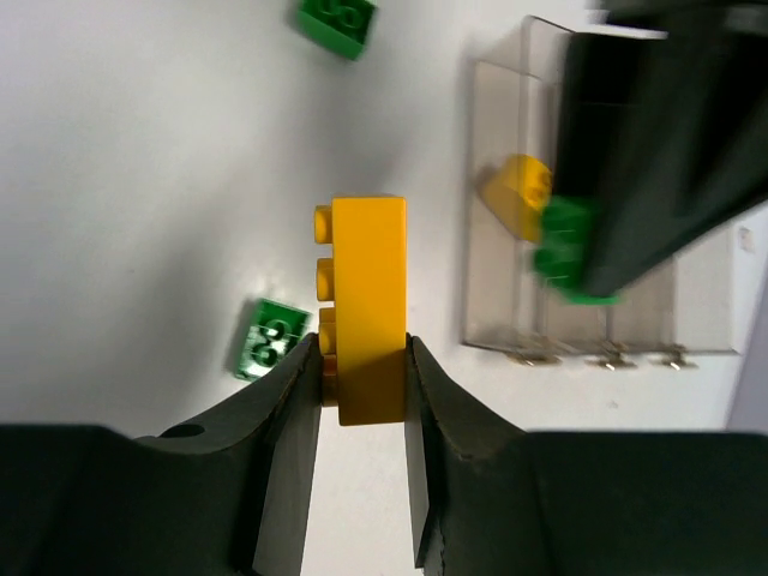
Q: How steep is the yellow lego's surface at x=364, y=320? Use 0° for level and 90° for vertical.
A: 27 degrees
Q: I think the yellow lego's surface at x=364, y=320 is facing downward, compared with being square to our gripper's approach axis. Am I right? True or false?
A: false
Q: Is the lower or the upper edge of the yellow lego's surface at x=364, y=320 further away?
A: lower
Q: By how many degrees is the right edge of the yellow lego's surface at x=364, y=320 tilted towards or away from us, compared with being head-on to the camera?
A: 0 degrees
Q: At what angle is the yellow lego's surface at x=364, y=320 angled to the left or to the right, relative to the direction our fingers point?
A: right by 3 degrees
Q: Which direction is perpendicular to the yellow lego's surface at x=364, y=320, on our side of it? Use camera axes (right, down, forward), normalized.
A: (0.04, 0.23, -0.97)
